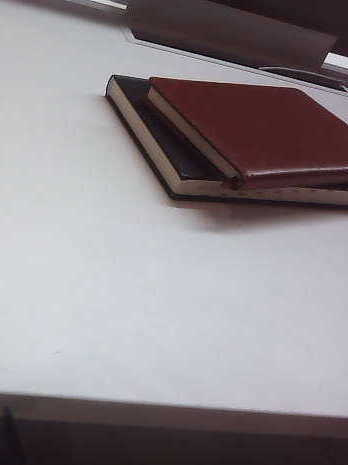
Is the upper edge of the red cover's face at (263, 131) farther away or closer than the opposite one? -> Farther away
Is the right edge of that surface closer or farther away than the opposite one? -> Farther away
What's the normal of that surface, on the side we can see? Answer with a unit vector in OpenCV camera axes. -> [0.42, -0.71, -0.56]
